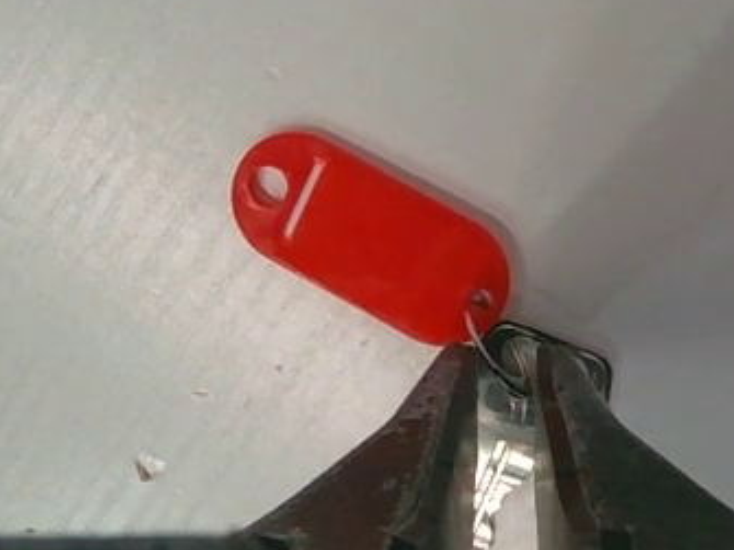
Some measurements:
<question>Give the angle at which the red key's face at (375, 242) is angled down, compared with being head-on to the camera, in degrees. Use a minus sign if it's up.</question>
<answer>11</answer>
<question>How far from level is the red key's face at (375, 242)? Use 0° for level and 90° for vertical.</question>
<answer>1 degree</answer>
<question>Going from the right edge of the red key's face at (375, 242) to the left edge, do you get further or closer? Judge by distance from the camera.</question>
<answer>further</answer>
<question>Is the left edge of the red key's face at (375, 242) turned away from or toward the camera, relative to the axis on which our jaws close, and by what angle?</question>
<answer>away from the camera by 7 degrees</answer>
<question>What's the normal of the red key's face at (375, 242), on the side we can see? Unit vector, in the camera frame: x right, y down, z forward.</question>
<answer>[-0.26, 0.22, -0.94]</answer>
